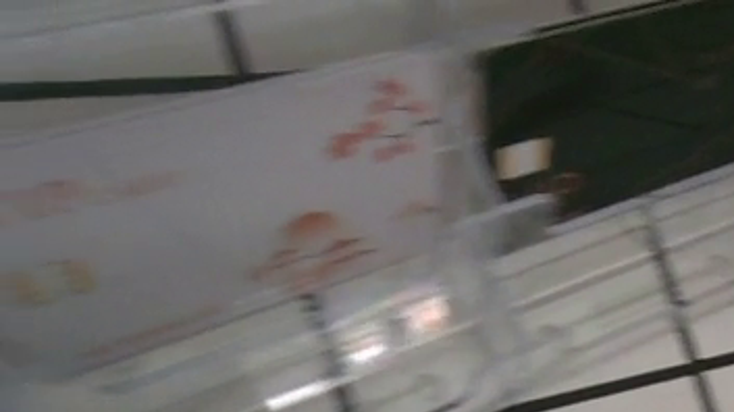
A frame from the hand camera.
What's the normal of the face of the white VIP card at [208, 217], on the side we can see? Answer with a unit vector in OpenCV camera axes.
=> [0.41, 0.65, -0.65]
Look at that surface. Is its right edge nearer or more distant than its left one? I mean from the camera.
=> more distant
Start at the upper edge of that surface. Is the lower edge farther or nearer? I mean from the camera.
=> farther
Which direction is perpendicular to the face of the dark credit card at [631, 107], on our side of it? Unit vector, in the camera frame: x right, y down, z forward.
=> [0.40, 0.58, -0.71]
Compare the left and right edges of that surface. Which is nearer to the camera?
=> left
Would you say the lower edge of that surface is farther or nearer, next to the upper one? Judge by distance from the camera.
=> farther
